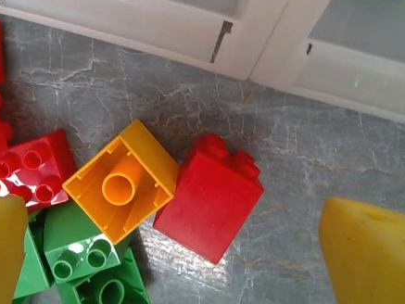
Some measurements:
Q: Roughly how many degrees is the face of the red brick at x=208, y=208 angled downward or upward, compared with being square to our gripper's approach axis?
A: 22° upward
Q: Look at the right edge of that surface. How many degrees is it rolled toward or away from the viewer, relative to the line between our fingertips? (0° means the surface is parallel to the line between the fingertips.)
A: 3° toward the viewer
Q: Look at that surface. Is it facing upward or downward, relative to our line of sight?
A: Downward
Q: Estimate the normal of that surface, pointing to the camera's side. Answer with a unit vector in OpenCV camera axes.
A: x=0.02, y=0.26, z=-0.97
